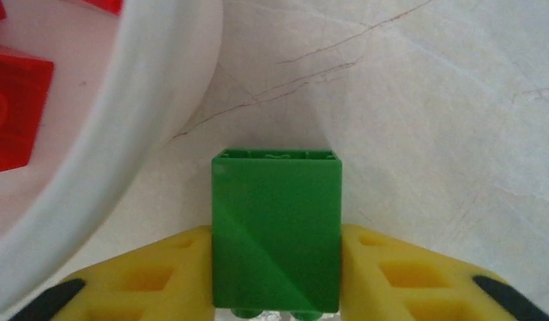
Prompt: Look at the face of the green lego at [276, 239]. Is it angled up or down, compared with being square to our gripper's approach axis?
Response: up

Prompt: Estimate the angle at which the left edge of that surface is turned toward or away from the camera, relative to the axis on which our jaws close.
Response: 2 deg away

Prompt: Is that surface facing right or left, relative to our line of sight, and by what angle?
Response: 2 deg left

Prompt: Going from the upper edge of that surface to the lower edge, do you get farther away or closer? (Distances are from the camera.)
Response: farther away

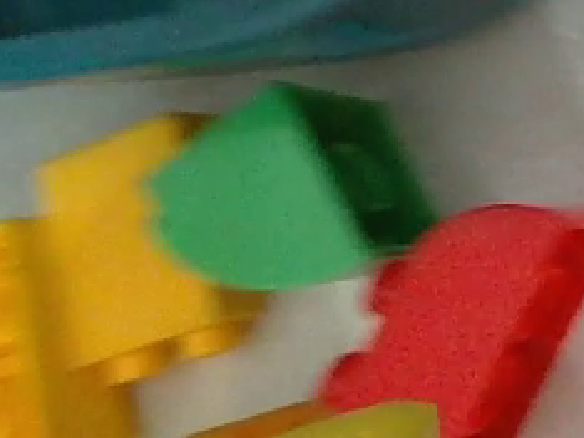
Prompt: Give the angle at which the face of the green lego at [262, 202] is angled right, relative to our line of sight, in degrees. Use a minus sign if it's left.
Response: -35

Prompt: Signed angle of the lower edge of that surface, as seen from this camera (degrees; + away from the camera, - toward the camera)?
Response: -1

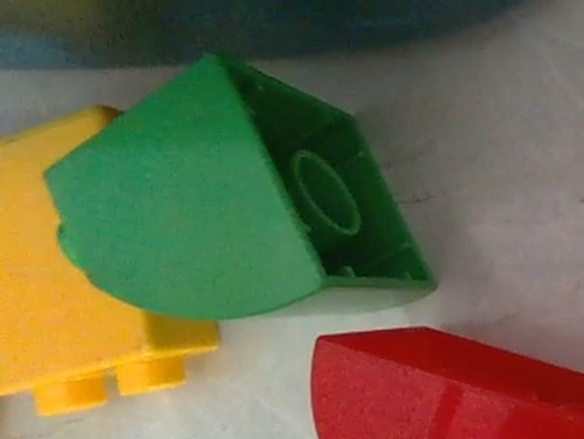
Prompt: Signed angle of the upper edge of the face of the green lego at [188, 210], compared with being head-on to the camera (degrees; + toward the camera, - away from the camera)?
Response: -7

